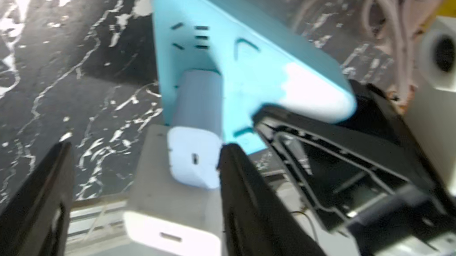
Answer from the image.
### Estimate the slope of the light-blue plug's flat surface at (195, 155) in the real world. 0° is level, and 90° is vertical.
40°.

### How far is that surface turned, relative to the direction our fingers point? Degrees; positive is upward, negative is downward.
0

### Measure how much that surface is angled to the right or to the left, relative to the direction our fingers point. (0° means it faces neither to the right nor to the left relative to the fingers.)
To the left by 14°.

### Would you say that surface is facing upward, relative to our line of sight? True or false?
False.

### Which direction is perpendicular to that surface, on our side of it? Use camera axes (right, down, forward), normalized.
[-0.06, 0.75, -0.66]

